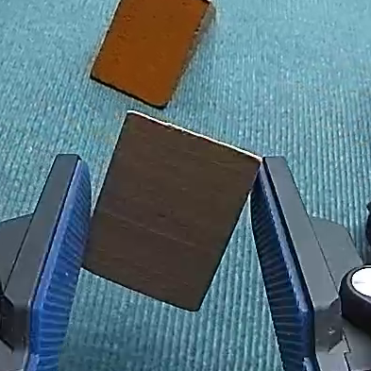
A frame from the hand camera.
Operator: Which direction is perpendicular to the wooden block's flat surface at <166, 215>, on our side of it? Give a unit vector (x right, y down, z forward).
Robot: [-0.15, 0.27, -0.95]
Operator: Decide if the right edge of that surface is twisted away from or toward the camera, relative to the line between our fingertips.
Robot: toward
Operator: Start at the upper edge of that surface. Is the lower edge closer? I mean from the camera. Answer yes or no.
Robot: no
